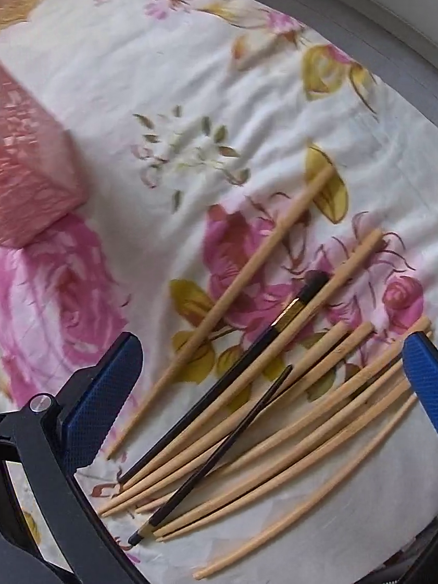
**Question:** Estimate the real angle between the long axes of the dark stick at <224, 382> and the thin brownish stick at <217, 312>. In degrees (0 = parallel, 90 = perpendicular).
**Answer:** 5 degrees.

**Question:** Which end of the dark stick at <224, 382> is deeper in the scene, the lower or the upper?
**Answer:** Lower.

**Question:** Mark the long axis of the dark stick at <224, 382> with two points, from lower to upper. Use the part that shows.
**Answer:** <119, 483> and <325, 272>

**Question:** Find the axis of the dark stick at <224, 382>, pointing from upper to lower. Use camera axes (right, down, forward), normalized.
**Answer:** x=-0.68, y=0.73, z=0.09

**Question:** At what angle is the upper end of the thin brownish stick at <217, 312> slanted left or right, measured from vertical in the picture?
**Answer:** Right by 38 degrees.

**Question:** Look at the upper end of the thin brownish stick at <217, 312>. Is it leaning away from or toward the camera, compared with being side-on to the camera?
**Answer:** Toward.

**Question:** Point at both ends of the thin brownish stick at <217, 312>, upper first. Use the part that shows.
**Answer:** <331, 165> and <106, 457>

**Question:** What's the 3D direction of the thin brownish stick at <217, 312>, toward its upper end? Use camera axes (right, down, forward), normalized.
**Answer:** x=0.61, y=-0.79, z=-0.07

